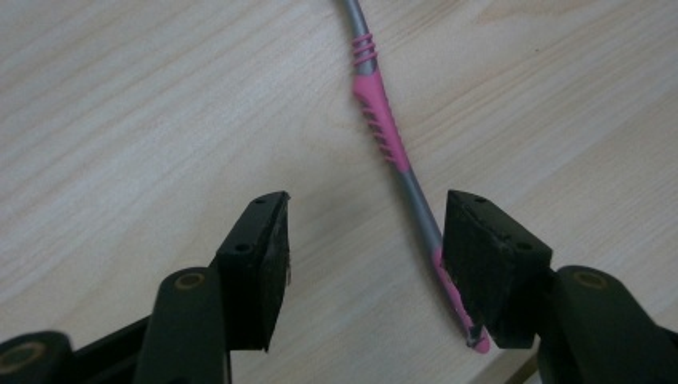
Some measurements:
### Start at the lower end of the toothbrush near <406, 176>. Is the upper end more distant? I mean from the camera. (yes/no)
No

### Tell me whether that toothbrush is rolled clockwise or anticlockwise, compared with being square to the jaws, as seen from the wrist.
Anticlockwise

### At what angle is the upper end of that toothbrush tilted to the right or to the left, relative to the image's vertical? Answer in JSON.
{"direction": "left", "degrees": 21}

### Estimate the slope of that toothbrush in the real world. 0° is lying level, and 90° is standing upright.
1 deg

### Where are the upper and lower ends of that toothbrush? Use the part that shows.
<337, 3> and <475, 355>

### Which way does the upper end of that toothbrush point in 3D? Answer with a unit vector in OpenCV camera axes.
(-0.39, -0.91, -0.14)

